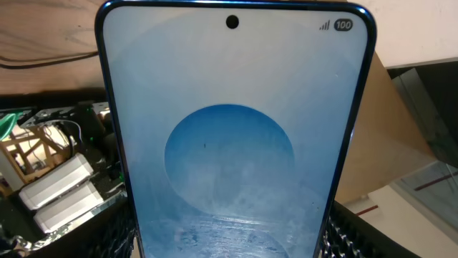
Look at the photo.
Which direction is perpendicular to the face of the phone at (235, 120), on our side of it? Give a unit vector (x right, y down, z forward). [-0.04, 0.39, -0.92]
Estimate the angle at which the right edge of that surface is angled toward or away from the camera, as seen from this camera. 1 degree toward the camera.
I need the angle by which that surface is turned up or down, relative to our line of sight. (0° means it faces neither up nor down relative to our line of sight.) 21 degrees down.
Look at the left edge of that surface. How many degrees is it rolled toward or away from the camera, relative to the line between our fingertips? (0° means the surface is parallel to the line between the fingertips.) 2 degrees away from the camera.
